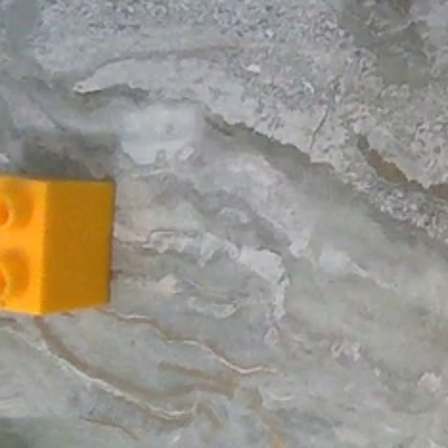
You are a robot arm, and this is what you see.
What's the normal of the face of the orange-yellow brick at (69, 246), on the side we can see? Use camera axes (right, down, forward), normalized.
x=0.76, y=0.11, z=-0.64
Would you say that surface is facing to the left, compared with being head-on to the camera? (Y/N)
N
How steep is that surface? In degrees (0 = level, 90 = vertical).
89 degrees.
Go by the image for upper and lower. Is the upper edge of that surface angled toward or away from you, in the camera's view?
Toward me.
